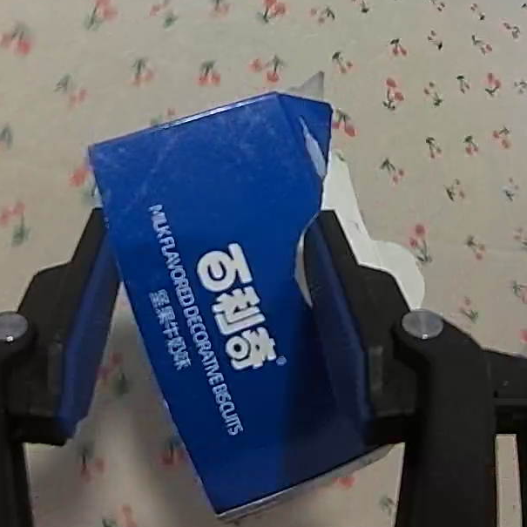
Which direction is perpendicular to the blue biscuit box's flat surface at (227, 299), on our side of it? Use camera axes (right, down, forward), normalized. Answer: x=0.23, y=-0.06, z=-0.97
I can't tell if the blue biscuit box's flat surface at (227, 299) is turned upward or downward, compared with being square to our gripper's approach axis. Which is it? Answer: Up.
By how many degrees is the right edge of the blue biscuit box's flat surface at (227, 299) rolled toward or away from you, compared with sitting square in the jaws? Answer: Away by 7°.
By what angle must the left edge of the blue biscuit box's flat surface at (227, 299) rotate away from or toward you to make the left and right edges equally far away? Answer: Turn it away from me by 9°.
